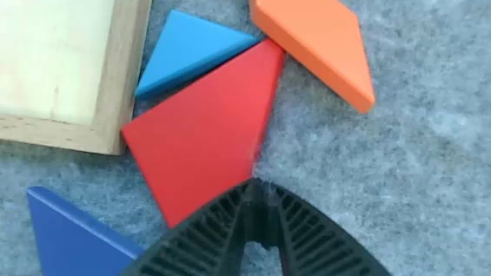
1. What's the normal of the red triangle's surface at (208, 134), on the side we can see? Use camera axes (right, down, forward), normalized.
x=-0.20, y=-0.08, z=-0.98
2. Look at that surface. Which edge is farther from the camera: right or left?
The left edge
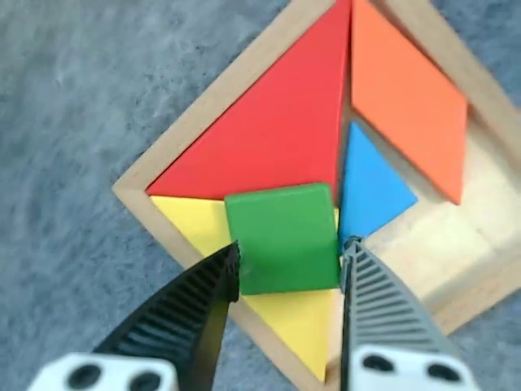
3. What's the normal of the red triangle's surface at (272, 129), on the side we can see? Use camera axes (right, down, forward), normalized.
x=-0.16, y=0.20, z=-0.97
